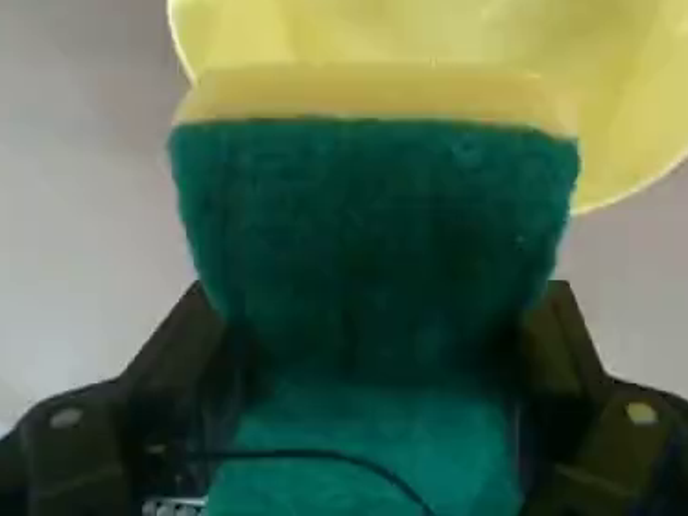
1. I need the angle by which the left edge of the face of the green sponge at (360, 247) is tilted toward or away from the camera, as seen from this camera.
Away from the camera by 3°.
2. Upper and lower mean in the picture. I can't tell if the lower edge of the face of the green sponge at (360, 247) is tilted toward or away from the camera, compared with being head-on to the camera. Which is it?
Away from the camera.
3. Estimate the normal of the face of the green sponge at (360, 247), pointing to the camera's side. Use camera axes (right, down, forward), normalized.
[-0.07, 0.55, -0.84]
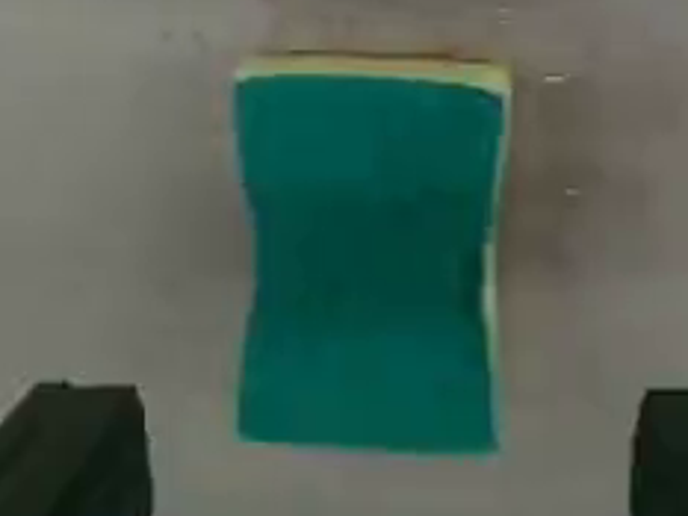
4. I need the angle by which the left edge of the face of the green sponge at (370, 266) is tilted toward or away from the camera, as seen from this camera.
Away from the camera by 8°.
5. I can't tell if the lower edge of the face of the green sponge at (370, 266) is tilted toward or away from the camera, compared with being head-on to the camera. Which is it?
Away from the camera.
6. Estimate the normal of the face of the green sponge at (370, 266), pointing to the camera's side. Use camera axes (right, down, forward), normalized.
[-0.16, 0.34, -0.93]
